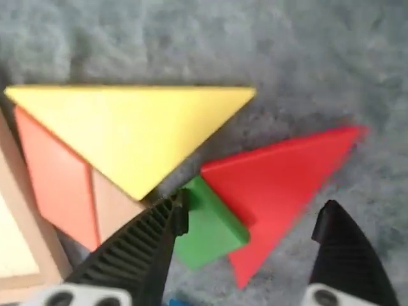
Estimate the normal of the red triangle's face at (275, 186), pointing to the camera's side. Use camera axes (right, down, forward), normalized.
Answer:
(-0.13, 0.43, -0.89)
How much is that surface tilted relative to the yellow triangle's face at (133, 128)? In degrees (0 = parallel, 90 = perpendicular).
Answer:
8°
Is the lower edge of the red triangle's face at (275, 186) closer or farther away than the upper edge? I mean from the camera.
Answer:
farther away
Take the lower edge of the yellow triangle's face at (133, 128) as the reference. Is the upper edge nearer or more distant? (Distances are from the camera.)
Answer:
nearer
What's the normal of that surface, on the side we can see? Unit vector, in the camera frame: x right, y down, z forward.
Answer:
(-0.01, 0.38, -0.93)
